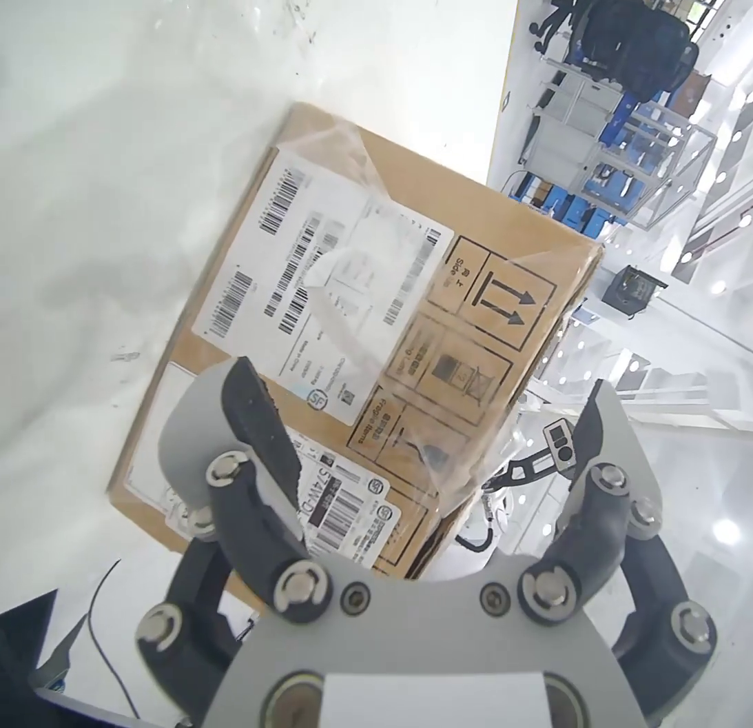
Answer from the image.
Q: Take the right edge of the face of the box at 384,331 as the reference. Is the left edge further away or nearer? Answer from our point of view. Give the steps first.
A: Normal (right, down, forward): x=-0.26, y=0.00, z=-0.96
Result: further away
